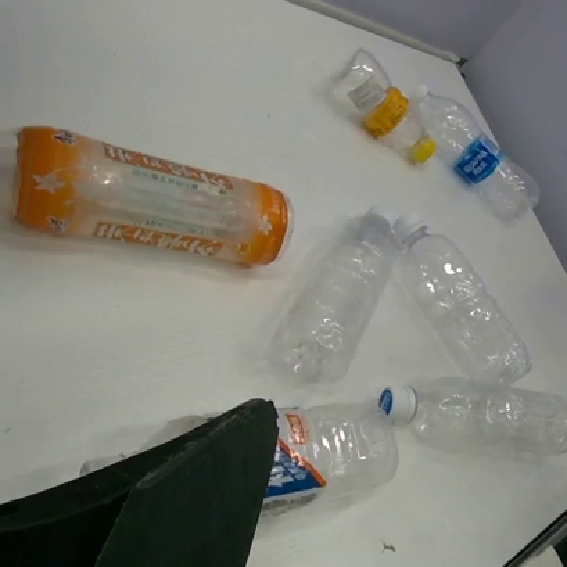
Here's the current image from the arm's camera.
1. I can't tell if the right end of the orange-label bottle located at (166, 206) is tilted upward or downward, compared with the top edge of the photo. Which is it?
downward
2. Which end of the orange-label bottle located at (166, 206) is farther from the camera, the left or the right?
the right end
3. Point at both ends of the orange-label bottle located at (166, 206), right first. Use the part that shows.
(289, 235) and (12, 170)
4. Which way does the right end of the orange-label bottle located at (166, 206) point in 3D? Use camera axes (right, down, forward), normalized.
x=0.88, y=0.14, z=0.45
